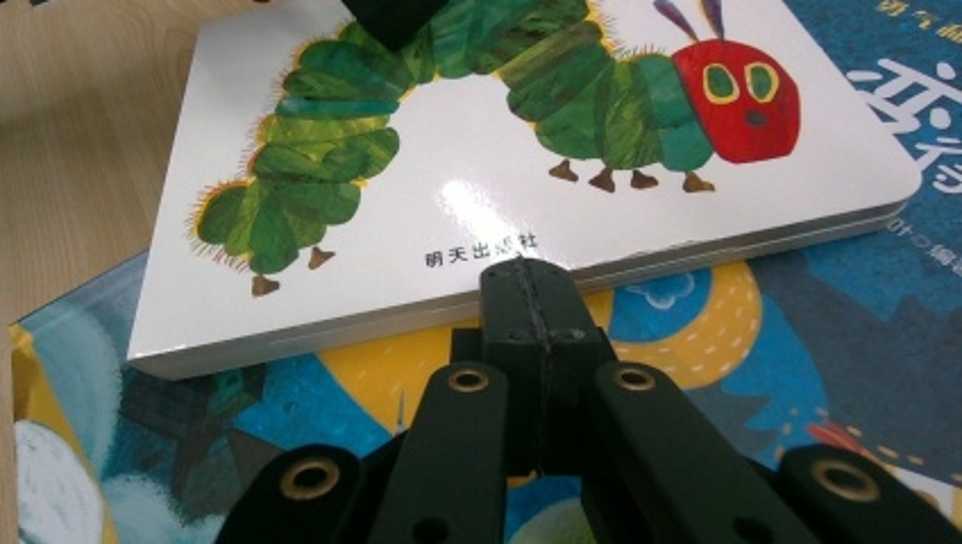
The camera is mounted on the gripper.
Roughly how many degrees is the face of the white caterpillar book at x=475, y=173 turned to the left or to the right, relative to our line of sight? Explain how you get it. Normal (right, down, forward): (-0.14, -0.47, -0.87)
Result: 11° to the left.
